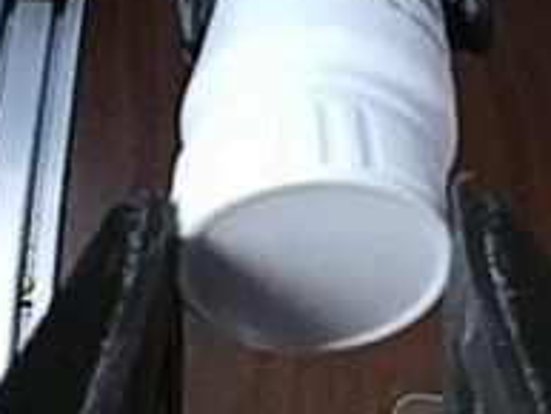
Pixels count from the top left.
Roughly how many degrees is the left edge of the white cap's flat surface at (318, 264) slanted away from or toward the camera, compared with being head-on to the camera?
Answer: 4 degrees toward
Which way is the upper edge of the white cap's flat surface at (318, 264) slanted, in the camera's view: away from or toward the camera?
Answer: toward
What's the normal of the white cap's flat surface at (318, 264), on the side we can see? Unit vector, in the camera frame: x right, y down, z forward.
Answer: (0.01, 0.68, -0.73)
